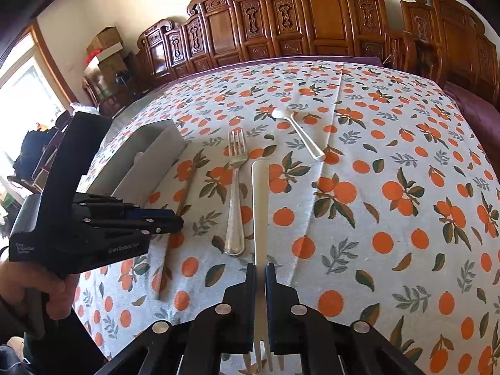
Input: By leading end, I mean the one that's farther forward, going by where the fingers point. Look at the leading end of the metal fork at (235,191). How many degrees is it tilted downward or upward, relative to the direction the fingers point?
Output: upward by 43°
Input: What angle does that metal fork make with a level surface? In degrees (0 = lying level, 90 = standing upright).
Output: 0°
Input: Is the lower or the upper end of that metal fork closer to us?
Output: the lower end
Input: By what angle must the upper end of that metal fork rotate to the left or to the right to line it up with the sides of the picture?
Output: turn it to the left by 2°
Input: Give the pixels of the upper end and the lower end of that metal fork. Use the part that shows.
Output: (239,127) and (233,256)
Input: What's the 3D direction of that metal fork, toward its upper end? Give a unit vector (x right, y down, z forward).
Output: [-0.02, -0.74, 0.67]
